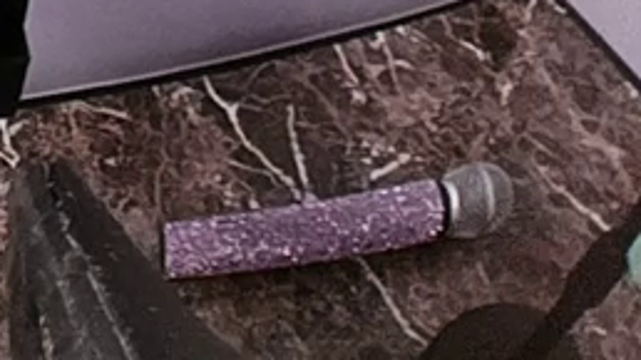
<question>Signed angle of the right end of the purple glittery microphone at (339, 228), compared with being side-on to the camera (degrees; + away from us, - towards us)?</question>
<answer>18</answer>
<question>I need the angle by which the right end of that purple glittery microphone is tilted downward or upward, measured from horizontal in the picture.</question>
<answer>Up by 9 degrees</answer>
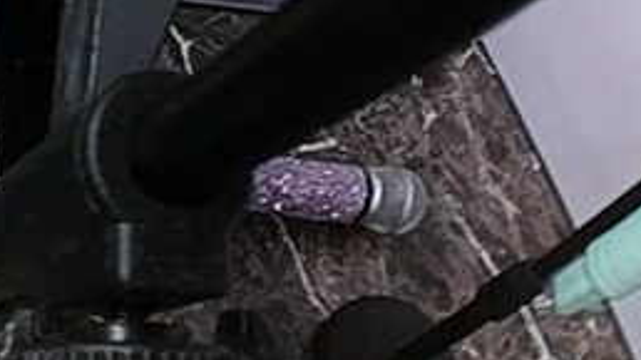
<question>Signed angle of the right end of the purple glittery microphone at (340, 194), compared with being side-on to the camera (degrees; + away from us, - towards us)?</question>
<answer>27</answer>
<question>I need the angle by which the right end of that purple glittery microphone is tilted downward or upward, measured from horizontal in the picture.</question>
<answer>Down by 9 degrees</answer>
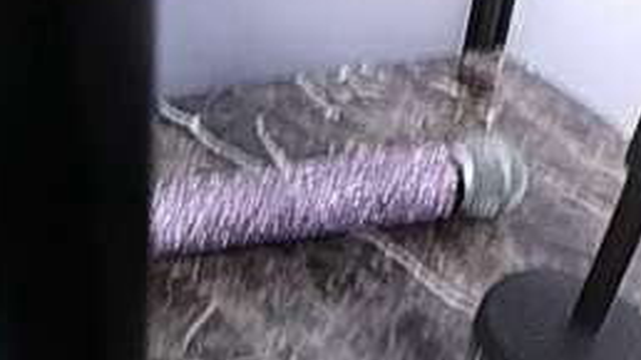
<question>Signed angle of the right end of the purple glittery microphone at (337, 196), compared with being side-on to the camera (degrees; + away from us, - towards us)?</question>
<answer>26</answer>
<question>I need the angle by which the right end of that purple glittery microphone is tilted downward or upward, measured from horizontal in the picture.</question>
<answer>Up by 8 degrees</answer>
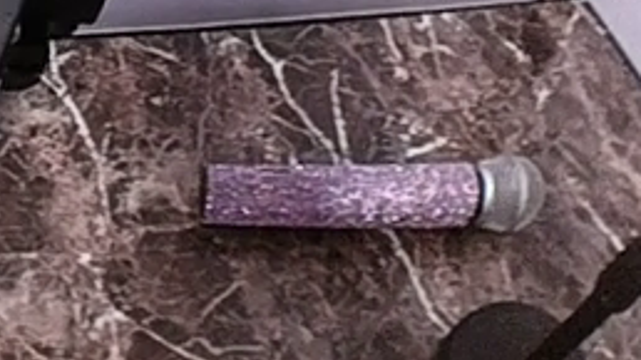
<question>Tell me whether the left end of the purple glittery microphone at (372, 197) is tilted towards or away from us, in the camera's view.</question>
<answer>Towards</answer>
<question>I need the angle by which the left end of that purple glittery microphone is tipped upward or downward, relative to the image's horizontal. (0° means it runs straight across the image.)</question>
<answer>0 degrees</answer>
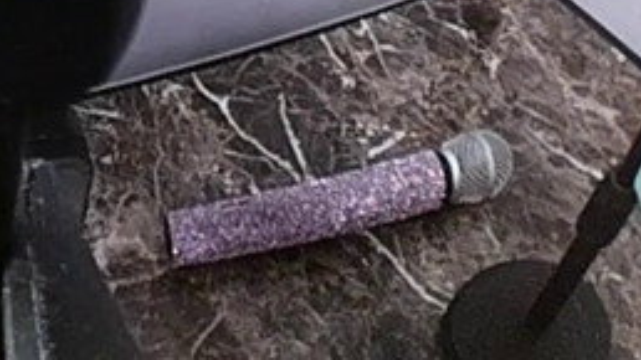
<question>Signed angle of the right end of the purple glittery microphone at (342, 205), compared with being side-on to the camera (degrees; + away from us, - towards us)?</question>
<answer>19</answer>
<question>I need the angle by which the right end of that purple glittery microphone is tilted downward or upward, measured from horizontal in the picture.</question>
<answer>Up by 14 degrees</answer>
